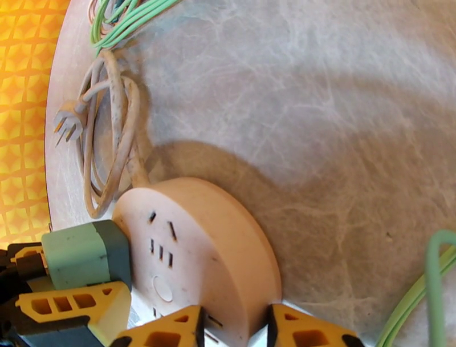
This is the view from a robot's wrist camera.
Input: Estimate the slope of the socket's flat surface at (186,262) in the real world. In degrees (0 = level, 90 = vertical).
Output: 3°
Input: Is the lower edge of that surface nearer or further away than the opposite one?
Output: Further away
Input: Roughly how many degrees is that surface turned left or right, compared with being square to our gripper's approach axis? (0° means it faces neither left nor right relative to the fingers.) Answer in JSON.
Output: {"direction": "left", "degrees": 34}
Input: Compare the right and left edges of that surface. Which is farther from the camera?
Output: The left edge
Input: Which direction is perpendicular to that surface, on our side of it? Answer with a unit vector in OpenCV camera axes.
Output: [-0.56, 0.09, -0.82]
